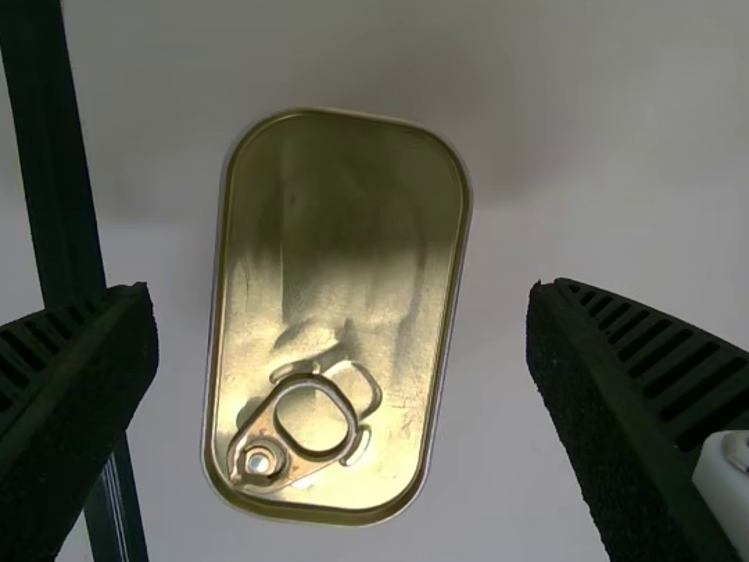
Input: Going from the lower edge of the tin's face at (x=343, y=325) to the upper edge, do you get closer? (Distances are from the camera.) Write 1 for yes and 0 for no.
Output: 1
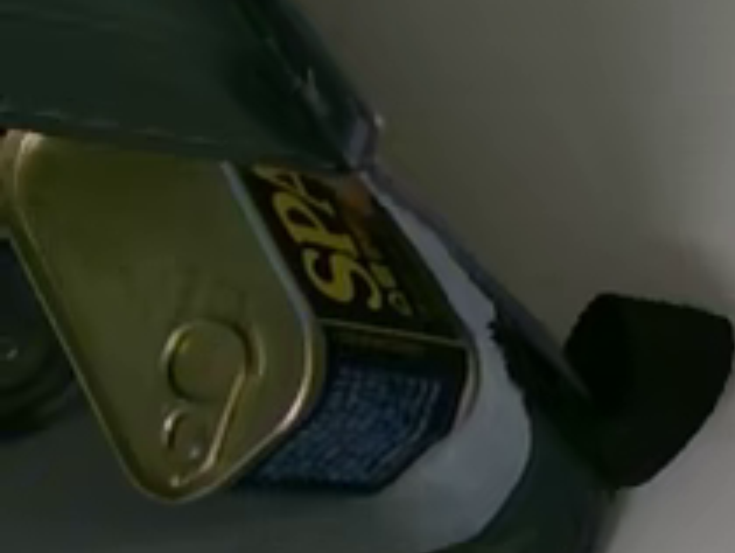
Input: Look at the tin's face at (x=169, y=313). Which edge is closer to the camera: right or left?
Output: right
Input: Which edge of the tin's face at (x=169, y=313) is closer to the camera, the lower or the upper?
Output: lower
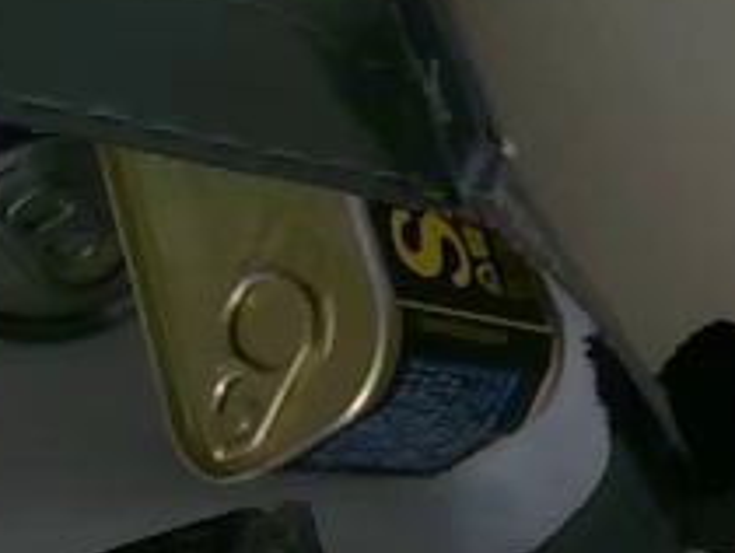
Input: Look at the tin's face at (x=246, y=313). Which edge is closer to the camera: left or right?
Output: right
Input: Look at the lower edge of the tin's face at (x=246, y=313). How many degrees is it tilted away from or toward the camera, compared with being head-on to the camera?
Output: 11° toward
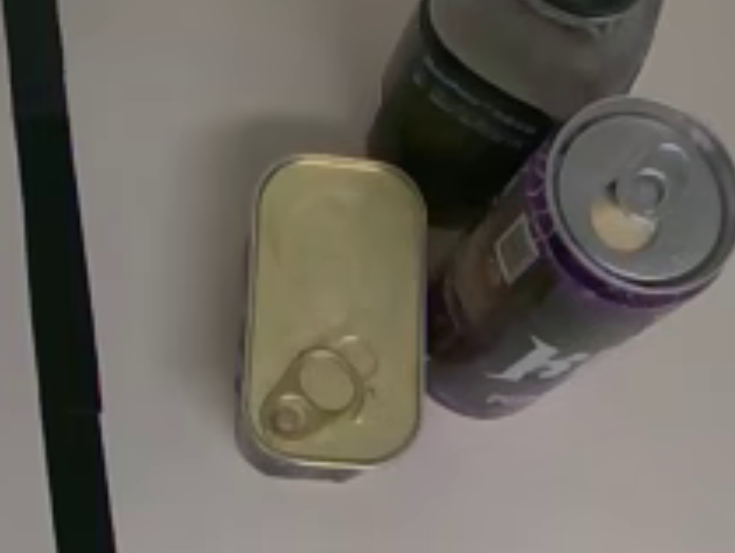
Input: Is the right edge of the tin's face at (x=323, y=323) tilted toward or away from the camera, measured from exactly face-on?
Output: away
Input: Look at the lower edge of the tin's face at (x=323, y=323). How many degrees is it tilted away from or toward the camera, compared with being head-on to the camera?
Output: 13° toward
